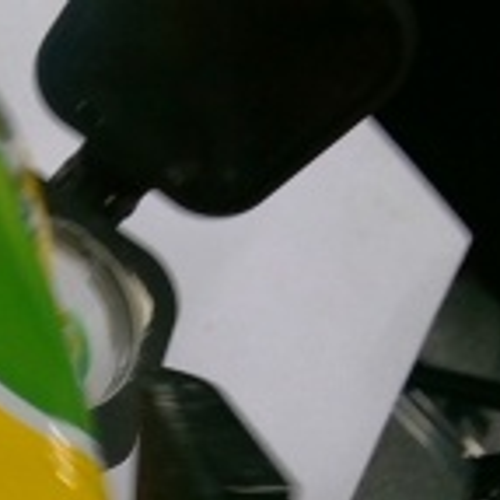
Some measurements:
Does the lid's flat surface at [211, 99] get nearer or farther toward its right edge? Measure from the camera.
Nearer.
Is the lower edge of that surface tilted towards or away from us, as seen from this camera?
Away.
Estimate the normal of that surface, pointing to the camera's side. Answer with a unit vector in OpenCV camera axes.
(-0.12, 0.65, -0.75)
